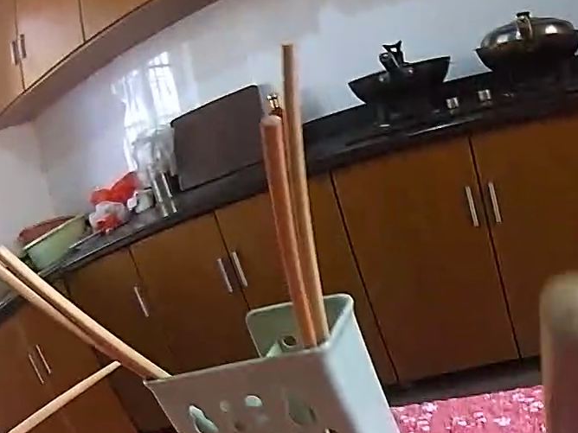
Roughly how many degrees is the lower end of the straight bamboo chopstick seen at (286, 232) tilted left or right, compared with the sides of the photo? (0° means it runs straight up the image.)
9 degrees right
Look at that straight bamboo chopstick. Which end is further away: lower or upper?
lower
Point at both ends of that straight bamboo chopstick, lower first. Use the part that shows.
(309, 347) and (271, 116)
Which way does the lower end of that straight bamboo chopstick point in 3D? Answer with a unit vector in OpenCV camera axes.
x=0.14, y=0.81, z=0.57
